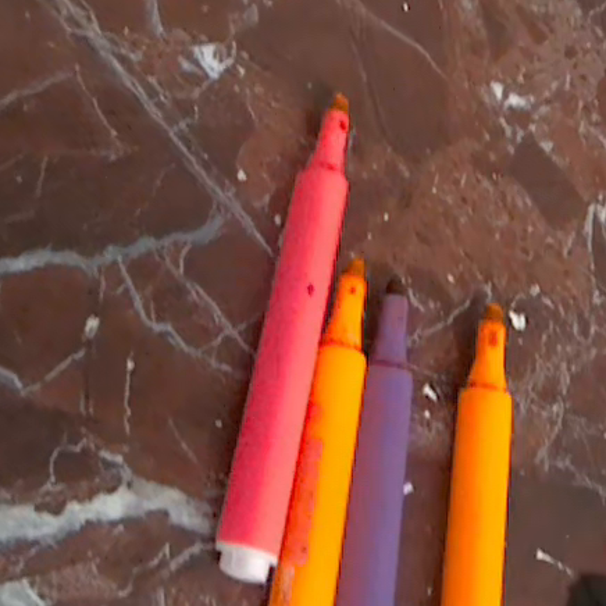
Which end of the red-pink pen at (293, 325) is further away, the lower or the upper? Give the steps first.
Ends: upper (341, 96); lower (239, 579)
Axis, lower to upper (right, down, forward): [0.21, -0.93, 0.31]
Result: upper
